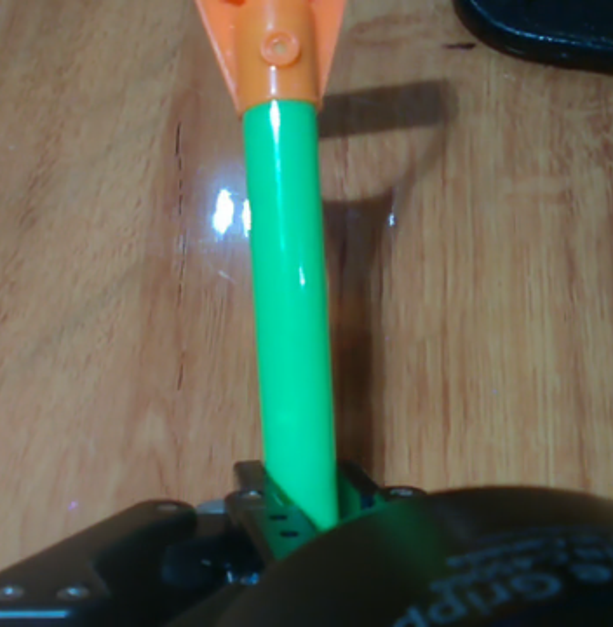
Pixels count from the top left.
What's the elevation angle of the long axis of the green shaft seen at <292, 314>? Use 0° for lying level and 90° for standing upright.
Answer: 25 degrees
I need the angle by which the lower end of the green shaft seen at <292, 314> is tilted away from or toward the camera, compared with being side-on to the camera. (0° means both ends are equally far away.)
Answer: toward by 2 degrees
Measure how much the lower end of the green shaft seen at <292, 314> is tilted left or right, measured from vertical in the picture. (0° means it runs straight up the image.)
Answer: right by 4 degrees
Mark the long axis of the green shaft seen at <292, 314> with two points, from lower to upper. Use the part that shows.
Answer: <306, 529> and <279, 100>
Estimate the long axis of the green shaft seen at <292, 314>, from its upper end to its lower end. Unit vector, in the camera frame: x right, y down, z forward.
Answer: (0.06, 1.00, -0.03)
